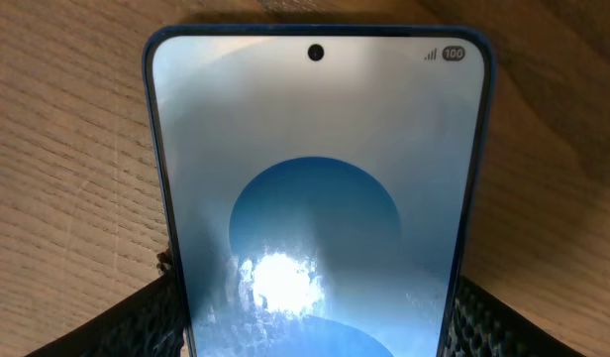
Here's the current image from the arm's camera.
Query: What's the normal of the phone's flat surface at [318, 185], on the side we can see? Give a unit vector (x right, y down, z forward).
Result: (-0.06, 0.34, -0.94)
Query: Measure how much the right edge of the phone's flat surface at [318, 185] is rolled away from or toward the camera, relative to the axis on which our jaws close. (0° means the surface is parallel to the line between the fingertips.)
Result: 1° toward the camera.
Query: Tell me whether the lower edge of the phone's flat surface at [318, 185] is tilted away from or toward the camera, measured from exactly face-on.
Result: Away from the camera.
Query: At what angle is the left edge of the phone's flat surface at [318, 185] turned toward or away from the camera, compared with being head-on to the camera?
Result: 1° away from the camera.
